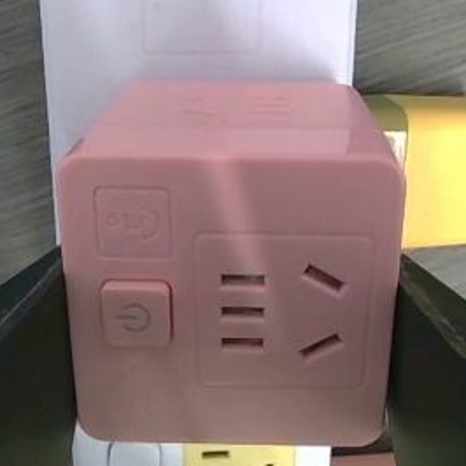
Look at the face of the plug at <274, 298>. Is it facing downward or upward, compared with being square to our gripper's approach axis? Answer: Up
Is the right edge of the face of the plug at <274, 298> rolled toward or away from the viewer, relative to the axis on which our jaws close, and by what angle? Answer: Toward by 2°
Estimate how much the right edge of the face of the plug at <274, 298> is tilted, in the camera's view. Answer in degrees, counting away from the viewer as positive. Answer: 0
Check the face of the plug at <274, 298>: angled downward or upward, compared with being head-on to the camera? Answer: Down
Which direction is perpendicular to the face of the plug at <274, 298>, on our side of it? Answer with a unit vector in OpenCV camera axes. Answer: [-0.05, 0.39, -0.92]
